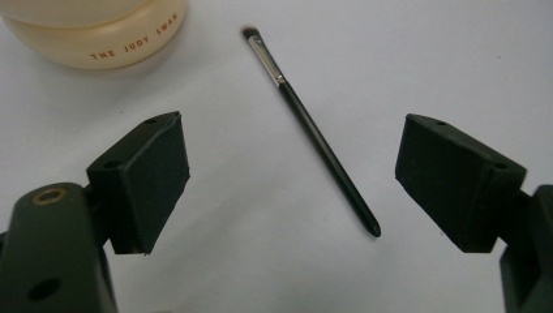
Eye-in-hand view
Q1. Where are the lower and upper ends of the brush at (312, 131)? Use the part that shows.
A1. (379, 236) and (245, 26)

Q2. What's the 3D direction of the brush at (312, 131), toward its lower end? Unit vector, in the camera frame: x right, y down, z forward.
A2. (0.48, 0.83, -0.28)

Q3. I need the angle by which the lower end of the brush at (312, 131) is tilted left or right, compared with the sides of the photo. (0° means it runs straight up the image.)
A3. Right by 33 degrees.

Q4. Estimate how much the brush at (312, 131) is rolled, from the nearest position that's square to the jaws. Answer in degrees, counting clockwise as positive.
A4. -34

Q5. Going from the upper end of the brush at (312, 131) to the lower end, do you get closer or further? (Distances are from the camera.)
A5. Closer.

